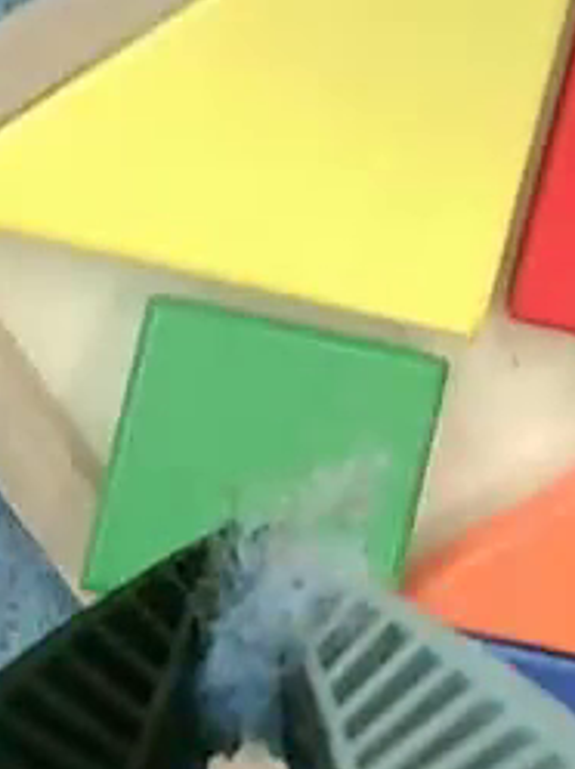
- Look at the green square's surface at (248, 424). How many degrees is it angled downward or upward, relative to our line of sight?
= 14° down
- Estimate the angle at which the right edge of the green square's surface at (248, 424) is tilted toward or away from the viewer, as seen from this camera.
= 6° toward
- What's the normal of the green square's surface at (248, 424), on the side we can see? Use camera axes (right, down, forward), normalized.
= (-0.07, 0.22, -0.97)
